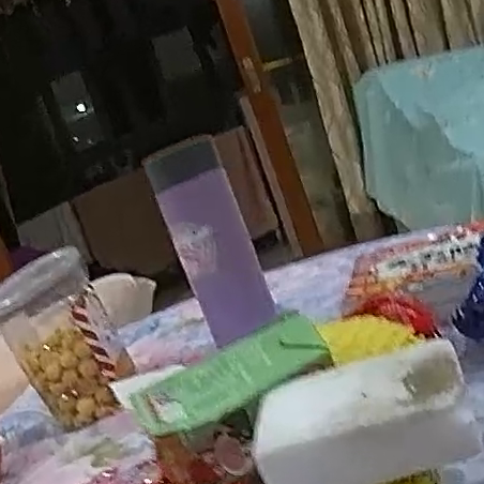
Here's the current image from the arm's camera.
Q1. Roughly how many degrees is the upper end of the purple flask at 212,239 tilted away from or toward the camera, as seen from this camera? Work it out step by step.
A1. Ends: upper 174,145; lower 252,334
Axis, lower to upper (right, down, forward): (-0.38, -0.92, -0.11)
Result: toward by 5°

